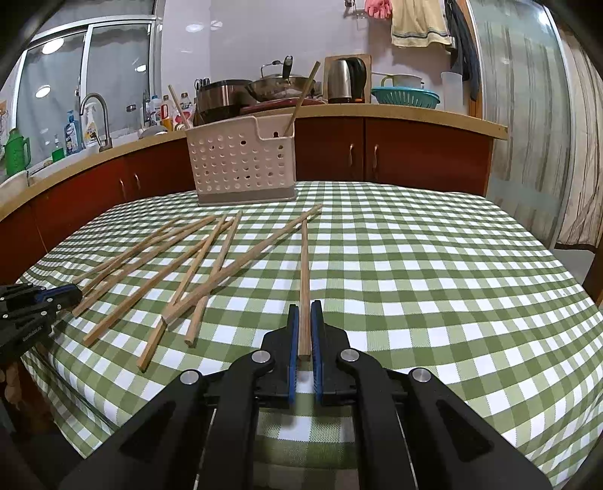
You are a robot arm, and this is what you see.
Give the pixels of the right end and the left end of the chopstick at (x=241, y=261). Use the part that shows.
(x=321, y=204) and (x=164, y=320)
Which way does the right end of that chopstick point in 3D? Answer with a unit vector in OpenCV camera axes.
x=0.49, y=-0.43, z=0.76
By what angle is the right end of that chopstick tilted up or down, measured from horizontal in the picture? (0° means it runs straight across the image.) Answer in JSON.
{"direction": "up", "degrees": 36}
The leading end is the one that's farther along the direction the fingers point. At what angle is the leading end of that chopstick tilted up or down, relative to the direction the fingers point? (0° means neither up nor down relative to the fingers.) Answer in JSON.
{"direction": "up", "degrees": 17}
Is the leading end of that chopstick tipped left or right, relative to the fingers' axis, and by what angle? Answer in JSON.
{"direction": "right", "degrees": 30}
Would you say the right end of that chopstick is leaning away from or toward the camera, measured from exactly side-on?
away
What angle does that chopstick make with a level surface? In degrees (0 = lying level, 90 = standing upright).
1°
